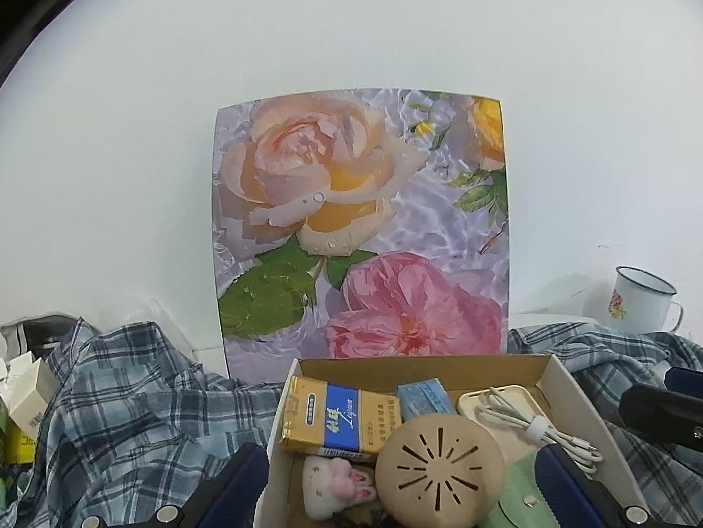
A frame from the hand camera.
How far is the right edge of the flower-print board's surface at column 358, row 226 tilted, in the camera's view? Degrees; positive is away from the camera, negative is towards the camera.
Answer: 1
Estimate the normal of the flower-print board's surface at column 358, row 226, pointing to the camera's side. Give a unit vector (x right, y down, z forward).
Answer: [0.00, 0.01, -1.00]
